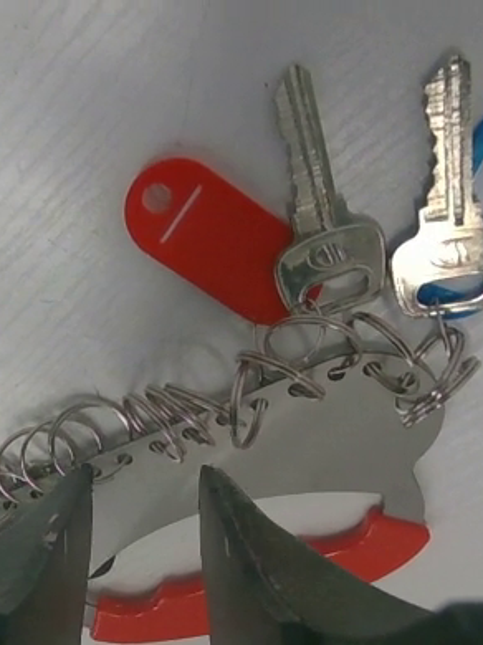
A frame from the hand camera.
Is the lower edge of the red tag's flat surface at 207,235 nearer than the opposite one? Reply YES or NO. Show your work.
Normal (right, down, forward): [0.07, 0.49, -0.87]
Result: NO

